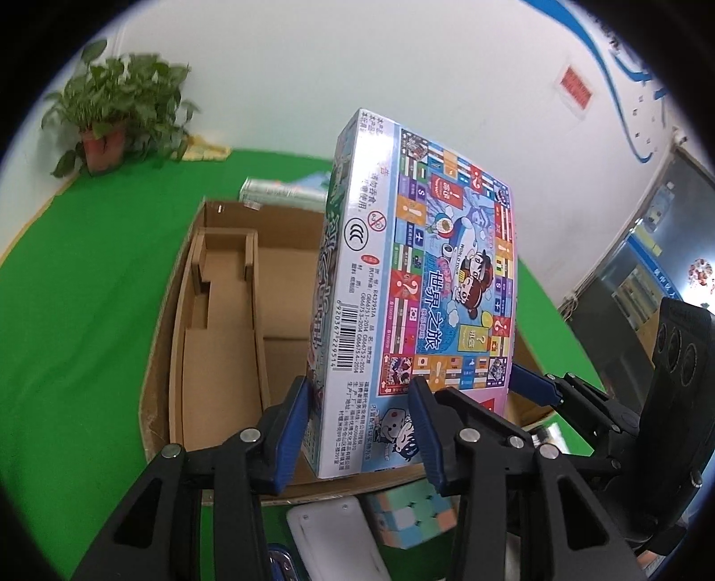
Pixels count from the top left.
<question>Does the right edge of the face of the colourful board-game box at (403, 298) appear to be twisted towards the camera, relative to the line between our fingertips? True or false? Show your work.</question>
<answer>Normal (right, down, forward): (0.41, -0.08, -0.91)
Line between the fingertips: (1.00, 0.01, 0.01)
Result: False.</answer>
